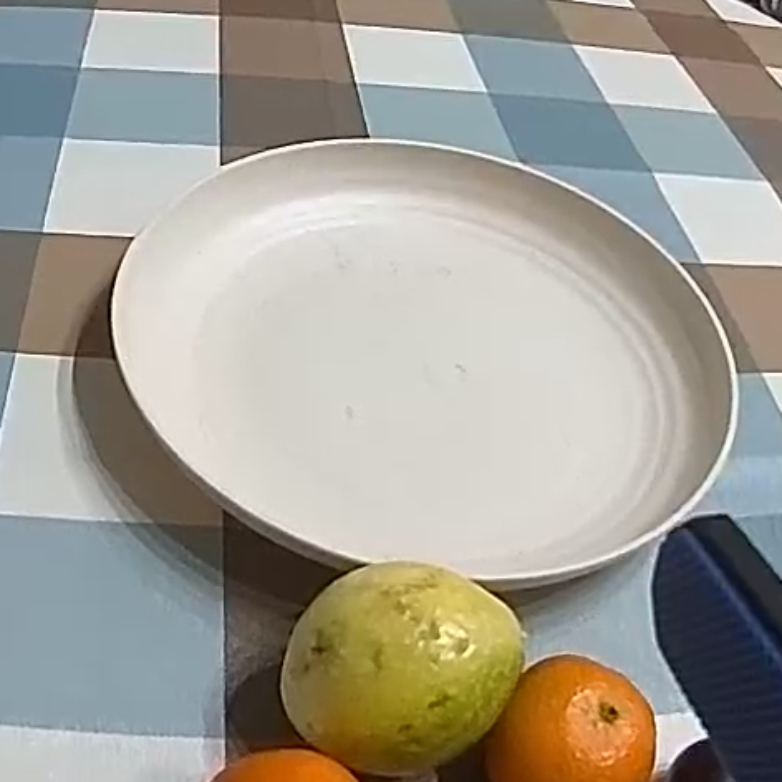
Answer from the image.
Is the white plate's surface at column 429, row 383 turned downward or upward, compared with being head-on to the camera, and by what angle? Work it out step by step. Normal (right, down, forward): x=0.18, y=-0.68, z=-0.71
Result: Upward by 44°
